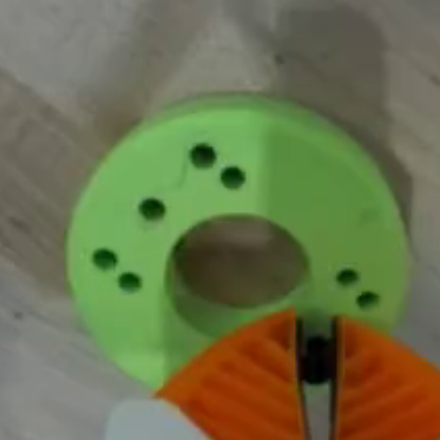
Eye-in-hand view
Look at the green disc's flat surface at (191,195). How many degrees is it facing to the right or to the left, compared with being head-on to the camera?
Left by 7 degrees
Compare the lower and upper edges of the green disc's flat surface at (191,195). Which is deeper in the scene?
Lower
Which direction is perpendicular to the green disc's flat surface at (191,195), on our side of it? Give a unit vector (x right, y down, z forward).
x=-0.08, y=0.39, z=-0.92
